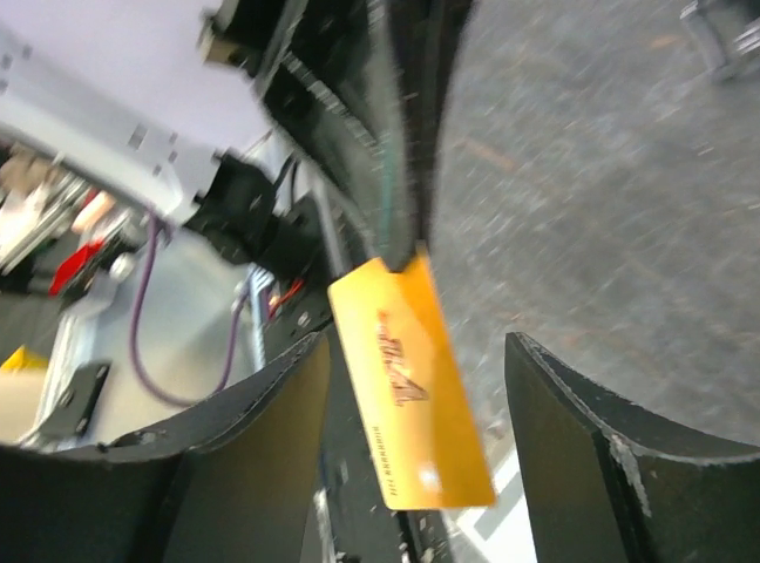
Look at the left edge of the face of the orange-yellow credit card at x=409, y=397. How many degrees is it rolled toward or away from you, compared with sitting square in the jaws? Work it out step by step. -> Normal (right, down, forward): x=-0.67, y=0.03, z=-0.74
Line between the fingertips: x=1.00, y=0.00, z=-0.09
Result: 38 deg away from me
